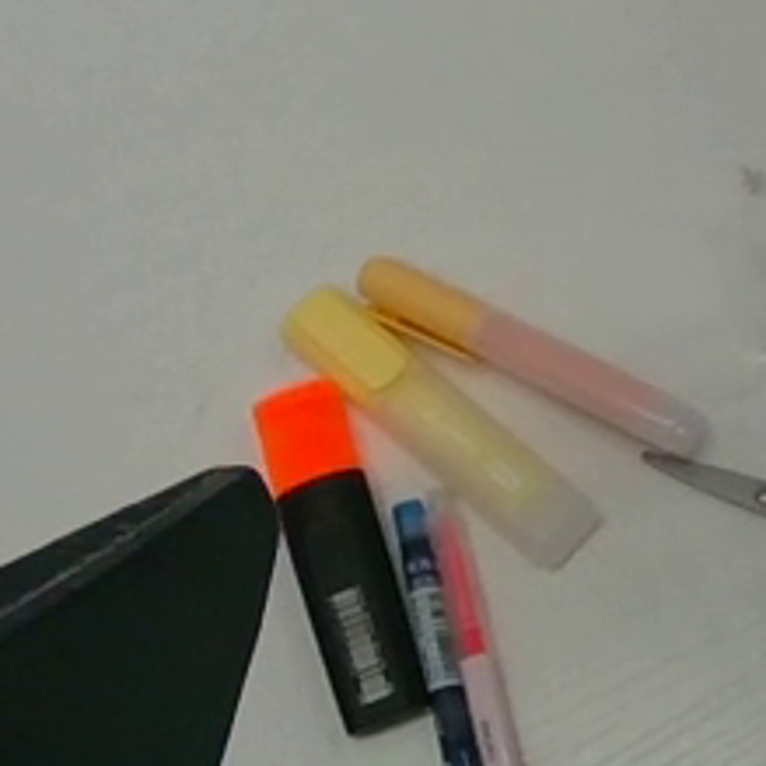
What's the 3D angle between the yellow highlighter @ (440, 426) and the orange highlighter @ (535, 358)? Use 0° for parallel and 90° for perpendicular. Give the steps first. Ends: left (300, 300); right (575, 549)
Axis, right to left (right, down, forward): x=-0.70, y=-0.65, z=0.31
Other ends: right (704, 442); left (361, 272)
Other axis, left to right: x=0.84, y=0.44, z=-0.32
Result: 15 degrees
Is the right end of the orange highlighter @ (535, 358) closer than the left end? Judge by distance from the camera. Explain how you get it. Ends: right (704, 442); left (361, 272)
Axis, left to right (right, down, forward): x=0.84, y=0.44, z=-0.32
Result: yes
